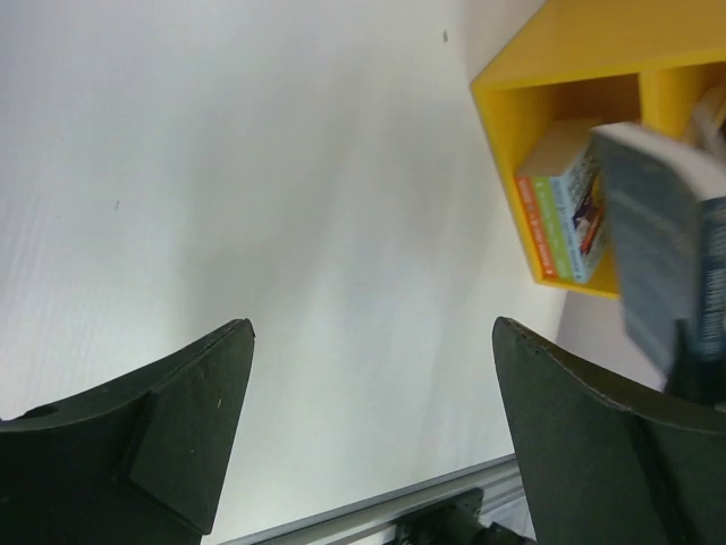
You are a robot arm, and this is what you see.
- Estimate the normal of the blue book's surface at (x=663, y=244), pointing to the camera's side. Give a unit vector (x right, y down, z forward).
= [-0.94, 0.26, 0.23]
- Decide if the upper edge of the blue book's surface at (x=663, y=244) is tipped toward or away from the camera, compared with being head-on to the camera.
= toward the camera
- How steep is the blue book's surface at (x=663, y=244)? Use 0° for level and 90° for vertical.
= 42 degrees
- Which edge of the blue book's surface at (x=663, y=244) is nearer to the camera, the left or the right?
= the right edge
